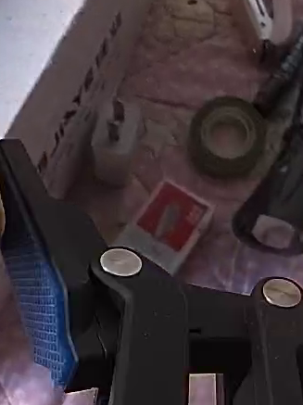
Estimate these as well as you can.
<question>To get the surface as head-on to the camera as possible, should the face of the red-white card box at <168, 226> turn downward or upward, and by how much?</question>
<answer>Turn it 19 deg down.</answer>
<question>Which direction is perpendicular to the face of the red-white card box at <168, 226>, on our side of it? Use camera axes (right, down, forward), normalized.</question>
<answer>(0.10, -0.36, -0.93)</answer>
